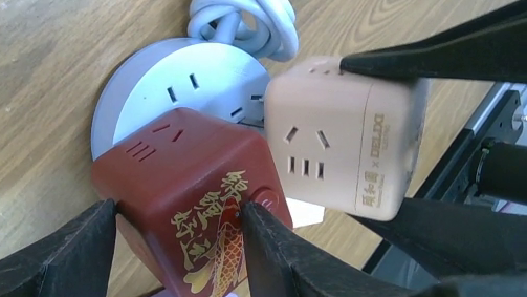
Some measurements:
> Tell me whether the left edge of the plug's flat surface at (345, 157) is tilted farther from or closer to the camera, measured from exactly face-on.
Farther.
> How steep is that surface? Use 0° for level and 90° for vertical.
71 degrees.
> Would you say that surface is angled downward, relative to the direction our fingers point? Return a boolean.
False
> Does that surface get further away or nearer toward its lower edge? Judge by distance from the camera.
Further away.
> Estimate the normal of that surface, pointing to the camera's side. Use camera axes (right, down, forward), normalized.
(-0.46, 0.37, -0.81)
